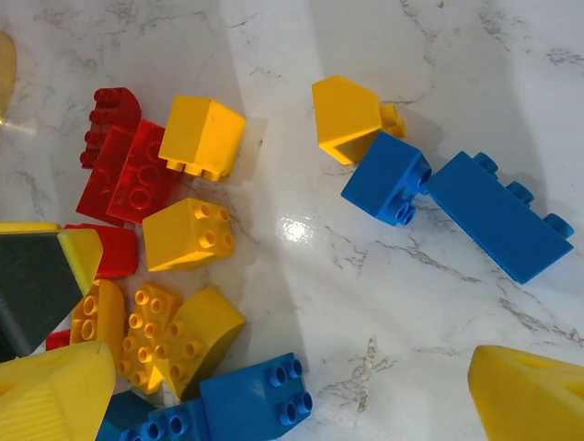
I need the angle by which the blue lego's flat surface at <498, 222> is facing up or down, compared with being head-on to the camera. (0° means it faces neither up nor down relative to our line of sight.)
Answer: 7° up
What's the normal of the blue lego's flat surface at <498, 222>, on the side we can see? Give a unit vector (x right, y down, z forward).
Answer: x=-0.49, y=-0.13, z=-0.86
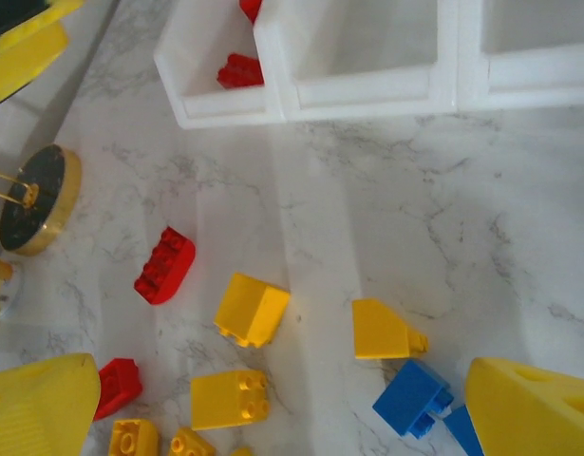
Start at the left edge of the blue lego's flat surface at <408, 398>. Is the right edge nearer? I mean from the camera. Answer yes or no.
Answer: Yes
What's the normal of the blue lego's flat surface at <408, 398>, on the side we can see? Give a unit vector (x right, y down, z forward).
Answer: x=-0.47, y=-0.33, z=-0.82
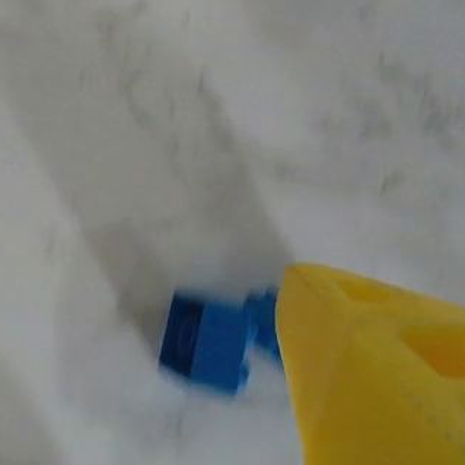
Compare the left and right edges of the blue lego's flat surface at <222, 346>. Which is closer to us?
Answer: The left edge
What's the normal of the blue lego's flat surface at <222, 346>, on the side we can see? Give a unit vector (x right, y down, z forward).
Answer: x=0.45, y=-0.05, z=-0.89
